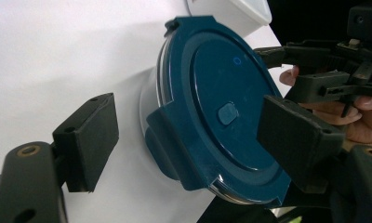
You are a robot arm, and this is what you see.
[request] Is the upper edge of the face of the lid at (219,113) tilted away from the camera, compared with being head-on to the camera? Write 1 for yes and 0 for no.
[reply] 1
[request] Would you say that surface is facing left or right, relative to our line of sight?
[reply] right
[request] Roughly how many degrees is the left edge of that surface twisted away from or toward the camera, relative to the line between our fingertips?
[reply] toward the camera by 37°
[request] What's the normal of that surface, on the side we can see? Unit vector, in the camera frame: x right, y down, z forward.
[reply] [0.64, -0.33, -0.69]
